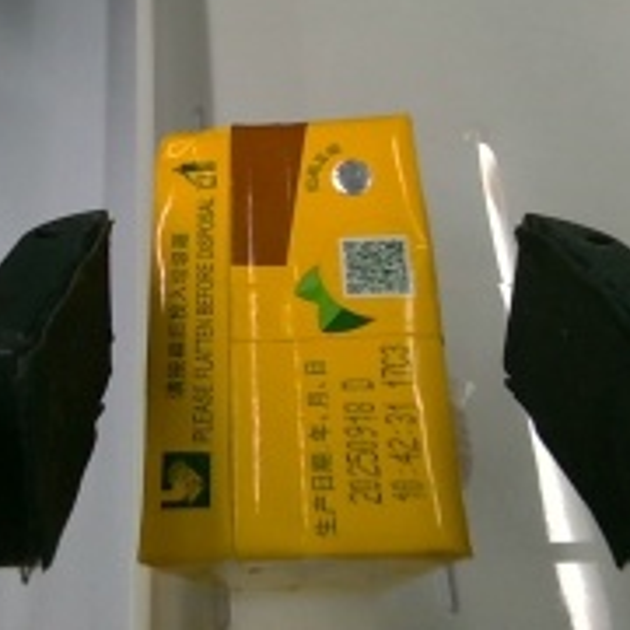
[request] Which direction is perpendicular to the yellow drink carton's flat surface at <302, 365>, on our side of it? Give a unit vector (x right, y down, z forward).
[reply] [0.05, -0.34, -0.94]
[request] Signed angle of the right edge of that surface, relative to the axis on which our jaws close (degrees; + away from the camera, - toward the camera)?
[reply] -3
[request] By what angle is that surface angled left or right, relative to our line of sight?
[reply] Right by 2 deg
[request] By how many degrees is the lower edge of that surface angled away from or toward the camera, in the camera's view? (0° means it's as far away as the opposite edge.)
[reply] Toward the camera by 16 deg
